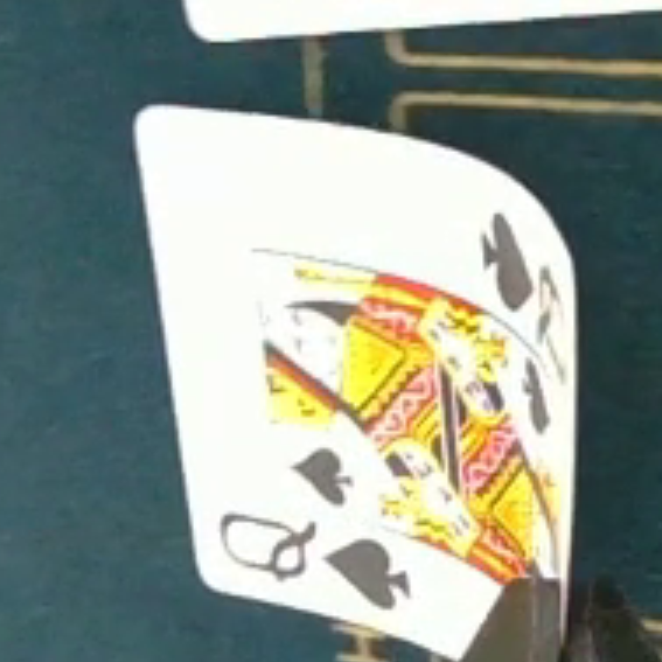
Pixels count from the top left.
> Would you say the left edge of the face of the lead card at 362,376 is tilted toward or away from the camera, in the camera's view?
away
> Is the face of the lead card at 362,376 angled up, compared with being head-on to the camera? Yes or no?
no
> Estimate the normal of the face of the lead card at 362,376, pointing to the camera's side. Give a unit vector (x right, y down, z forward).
x=-0.55, y=0.31, z=-0.77
